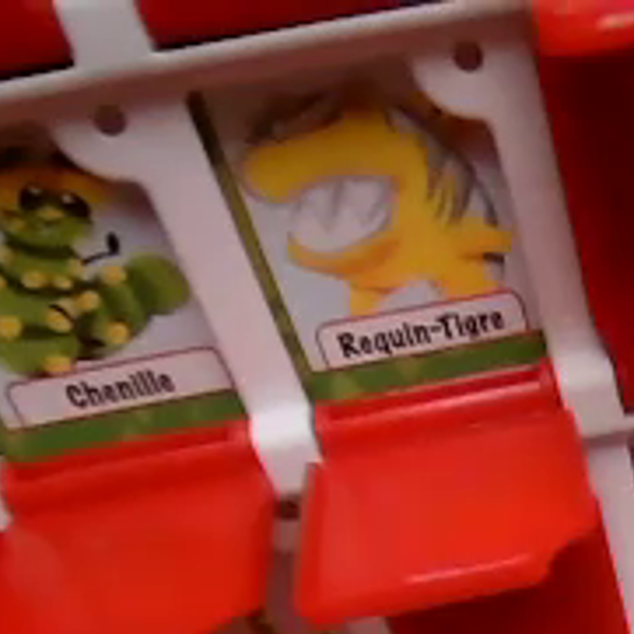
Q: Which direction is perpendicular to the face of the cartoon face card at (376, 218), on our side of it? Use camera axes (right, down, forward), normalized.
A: (-0.05, 0.39, -0.92)
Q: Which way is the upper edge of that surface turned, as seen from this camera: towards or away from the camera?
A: Towards.
